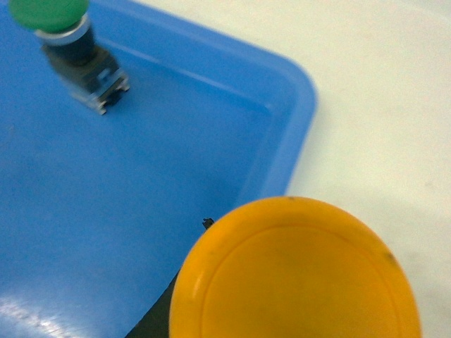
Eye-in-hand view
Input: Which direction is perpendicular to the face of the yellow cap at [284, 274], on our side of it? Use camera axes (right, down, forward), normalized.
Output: [-0.01, -0.50, -0.87]
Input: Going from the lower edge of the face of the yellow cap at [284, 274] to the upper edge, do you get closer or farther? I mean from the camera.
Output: farther
